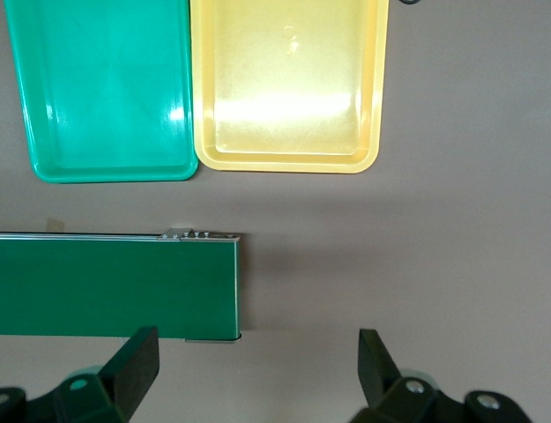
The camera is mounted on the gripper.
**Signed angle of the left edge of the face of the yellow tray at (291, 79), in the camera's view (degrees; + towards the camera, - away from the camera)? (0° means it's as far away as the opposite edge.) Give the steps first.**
Normal (right, down, forward): [-0.06, 0.19, -0.98]
Result: -1

